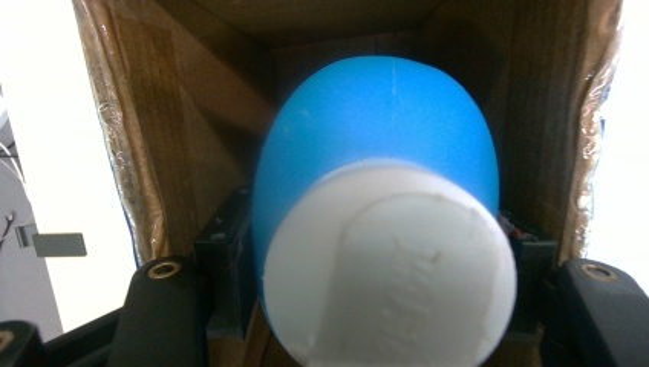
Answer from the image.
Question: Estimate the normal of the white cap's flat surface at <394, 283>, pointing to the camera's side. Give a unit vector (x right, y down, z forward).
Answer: [-0.04, 0.13, -0.99]

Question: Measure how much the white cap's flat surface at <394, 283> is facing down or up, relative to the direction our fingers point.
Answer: Up by 10°.

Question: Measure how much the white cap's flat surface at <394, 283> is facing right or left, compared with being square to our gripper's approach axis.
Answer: Left by 2°.

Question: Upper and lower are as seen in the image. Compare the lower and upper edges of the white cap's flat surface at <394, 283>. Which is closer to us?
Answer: Upper.

